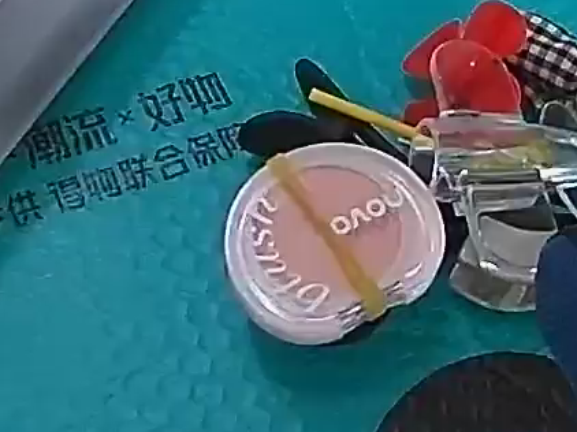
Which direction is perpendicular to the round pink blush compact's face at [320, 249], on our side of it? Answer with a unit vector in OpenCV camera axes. [0.05, -0.38, -0.92]
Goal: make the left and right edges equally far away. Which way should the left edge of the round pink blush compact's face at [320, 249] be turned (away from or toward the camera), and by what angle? turn it away from the camera by 5 degrees
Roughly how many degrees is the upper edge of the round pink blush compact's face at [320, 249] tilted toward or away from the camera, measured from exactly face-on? away by 20 degrees
